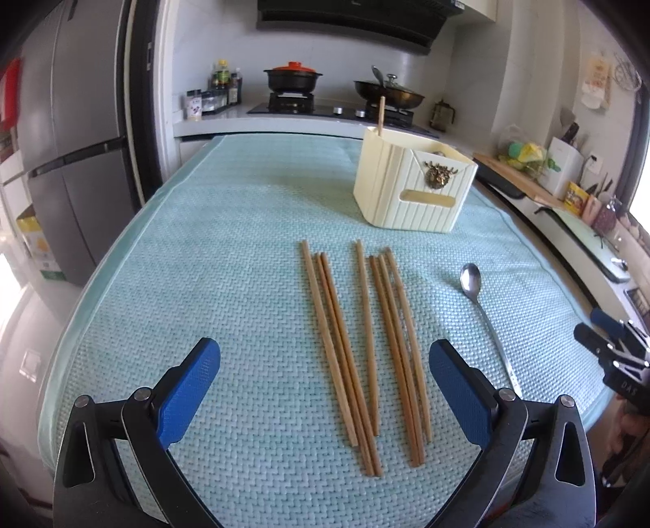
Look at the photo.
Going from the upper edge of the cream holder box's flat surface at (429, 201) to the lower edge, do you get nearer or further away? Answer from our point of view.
further away
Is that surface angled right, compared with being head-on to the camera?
yes
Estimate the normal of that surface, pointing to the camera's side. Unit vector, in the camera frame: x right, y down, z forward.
[0.11, 0.68, -0.73]
